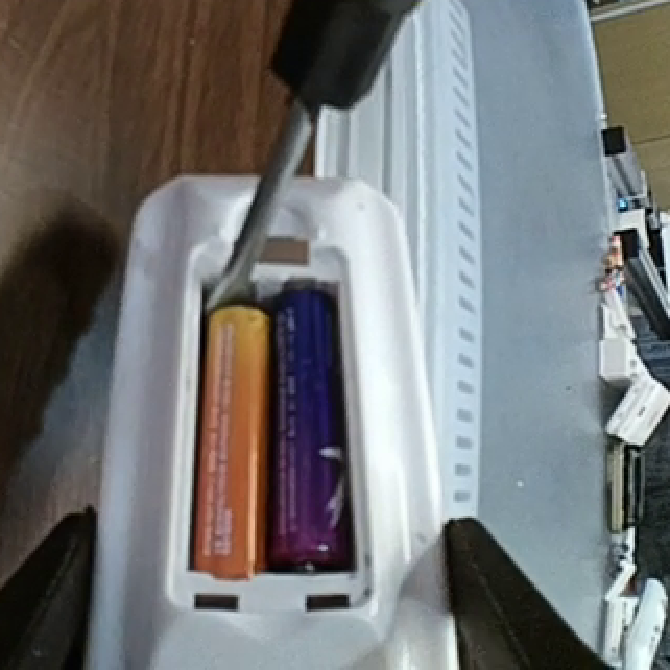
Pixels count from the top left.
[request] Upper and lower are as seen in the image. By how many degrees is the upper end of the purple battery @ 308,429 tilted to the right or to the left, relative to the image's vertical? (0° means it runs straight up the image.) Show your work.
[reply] Ends: upper 303,288; lower 312,570
Result: left by 2°
